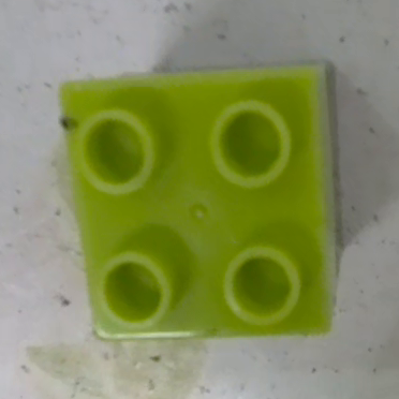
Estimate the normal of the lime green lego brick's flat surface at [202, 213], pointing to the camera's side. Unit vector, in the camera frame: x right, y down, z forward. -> x=-0.22, y=0.14, z=-0.97
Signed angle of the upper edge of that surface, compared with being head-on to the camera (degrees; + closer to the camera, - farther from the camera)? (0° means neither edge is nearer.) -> 10
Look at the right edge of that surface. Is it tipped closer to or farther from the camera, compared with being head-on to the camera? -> closer to the camera
